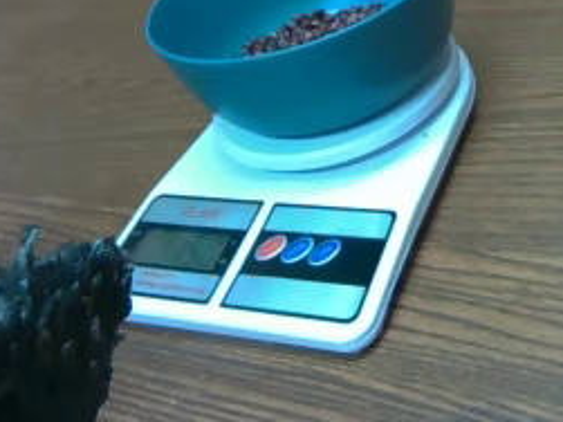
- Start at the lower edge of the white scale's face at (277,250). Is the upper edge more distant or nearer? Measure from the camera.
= more distant
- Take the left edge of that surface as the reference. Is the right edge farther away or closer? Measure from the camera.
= closer
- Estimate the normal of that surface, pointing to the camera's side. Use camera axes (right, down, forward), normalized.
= [-0.39, -0.62, -0.68]
